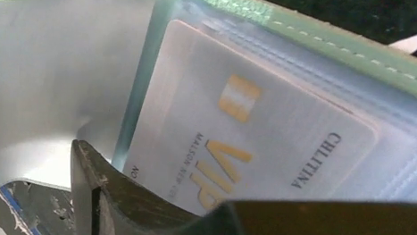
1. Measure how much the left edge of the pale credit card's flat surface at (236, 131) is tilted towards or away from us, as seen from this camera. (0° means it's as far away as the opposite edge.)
Away by 32°.
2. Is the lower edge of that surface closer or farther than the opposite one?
Farther.
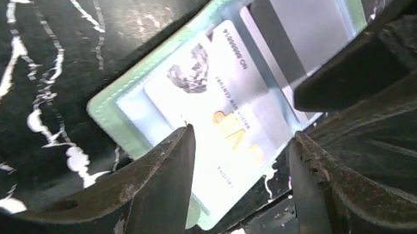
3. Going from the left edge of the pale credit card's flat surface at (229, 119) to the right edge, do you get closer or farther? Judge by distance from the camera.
Farther.
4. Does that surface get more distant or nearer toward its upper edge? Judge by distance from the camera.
Nearer.
